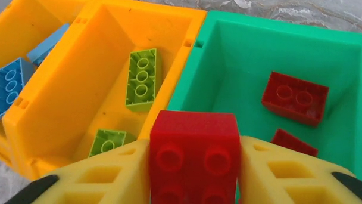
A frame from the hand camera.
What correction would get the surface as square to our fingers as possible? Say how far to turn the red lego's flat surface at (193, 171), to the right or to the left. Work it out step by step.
Normal (right, down, forward): x=-0.06, y=0.38, z=-0.92
Fingers: x=0.03, y=-0.58, z=0.82
Result: Turn it 1 deg right
